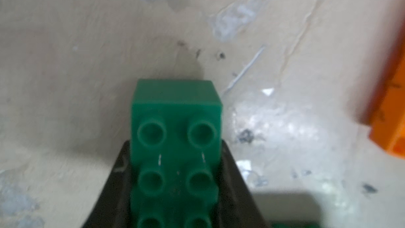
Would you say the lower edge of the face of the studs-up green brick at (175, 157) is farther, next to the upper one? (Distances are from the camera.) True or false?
True
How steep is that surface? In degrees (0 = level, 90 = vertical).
9 degrees
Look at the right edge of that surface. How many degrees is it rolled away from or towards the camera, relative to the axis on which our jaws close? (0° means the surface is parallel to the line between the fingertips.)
1 degree towards the camera
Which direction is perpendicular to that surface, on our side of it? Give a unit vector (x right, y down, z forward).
[0.13, 0.35, -0.93]
